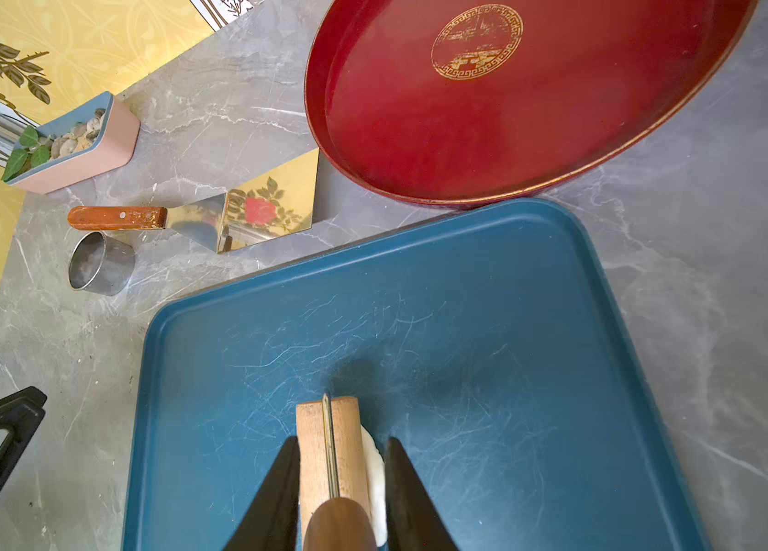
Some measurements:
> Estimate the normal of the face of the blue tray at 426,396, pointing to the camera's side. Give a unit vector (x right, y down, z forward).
[-0.25, -0.28, -0.93]
